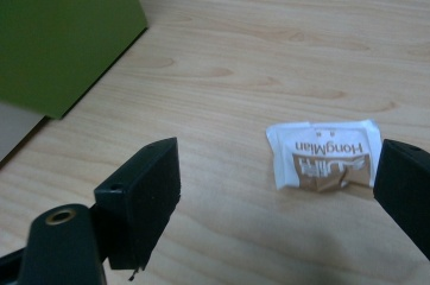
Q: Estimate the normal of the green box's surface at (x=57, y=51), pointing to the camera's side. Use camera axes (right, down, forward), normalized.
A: x=0.90, y=0.21, z=-0.38
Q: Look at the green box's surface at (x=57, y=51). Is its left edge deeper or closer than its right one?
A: closer
